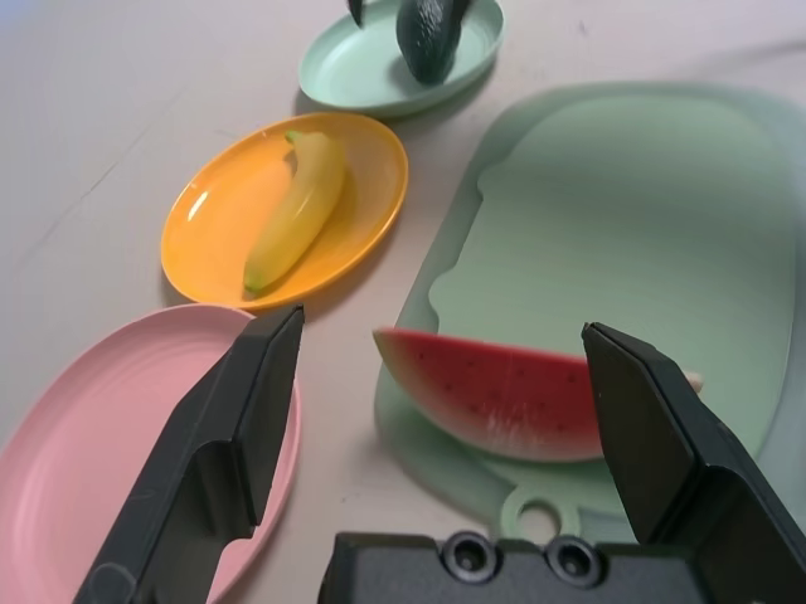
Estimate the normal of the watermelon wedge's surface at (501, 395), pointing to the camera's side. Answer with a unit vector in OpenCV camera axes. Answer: x=-0.33, y=0.51, z=-0.79
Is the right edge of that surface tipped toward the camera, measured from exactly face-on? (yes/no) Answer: yes
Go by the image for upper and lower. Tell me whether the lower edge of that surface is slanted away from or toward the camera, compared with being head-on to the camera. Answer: away from the camera
